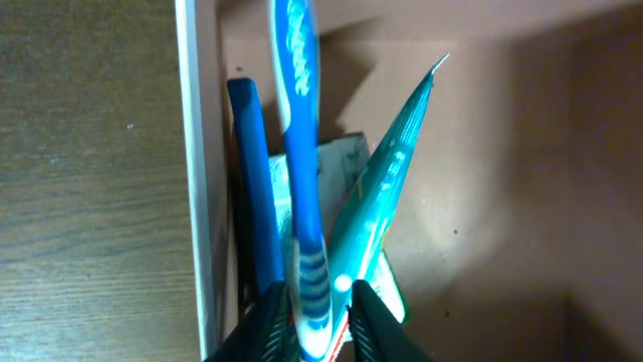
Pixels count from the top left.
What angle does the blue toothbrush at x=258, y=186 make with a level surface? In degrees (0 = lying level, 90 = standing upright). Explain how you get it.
Ends: lower x=274, y=292; upper x=243, y=78
Axis, upper to lower (right, down, forward): (0.15, 0.99, -0.06)
Up: (0.15, 0.07, -0.99)
Result: 8°
